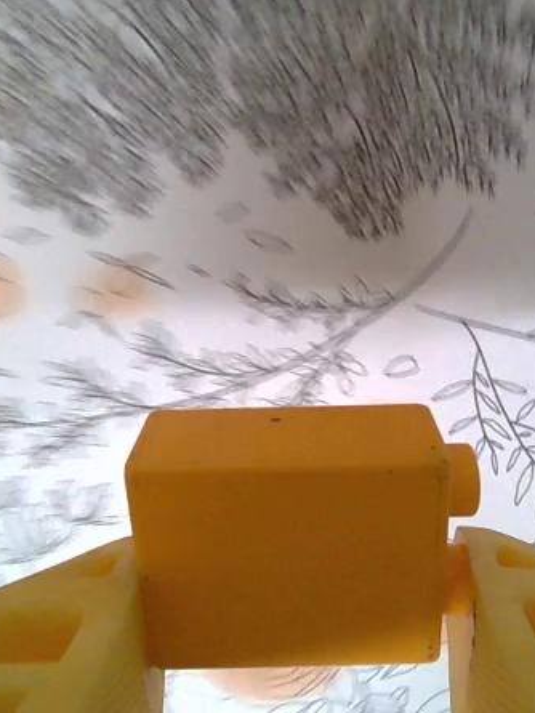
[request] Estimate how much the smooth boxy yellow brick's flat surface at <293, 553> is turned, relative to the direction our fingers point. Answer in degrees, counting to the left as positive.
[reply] -1
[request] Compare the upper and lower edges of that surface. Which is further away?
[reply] The lower edge.
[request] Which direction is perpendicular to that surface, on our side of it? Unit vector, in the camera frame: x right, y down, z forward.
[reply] x=-0.02, y=0.30, z=-0.95
